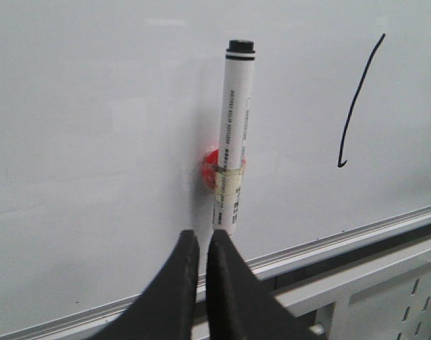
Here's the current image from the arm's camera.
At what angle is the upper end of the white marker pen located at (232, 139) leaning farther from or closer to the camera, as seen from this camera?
20 degrees closer to the camera
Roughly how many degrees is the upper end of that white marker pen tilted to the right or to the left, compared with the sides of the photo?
5 degrees to the right
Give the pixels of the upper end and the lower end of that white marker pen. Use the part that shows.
(240, 40) and (224, 234)
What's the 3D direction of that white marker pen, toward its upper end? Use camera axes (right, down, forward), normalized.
x=0.06, y=-0.91, z=-0.40
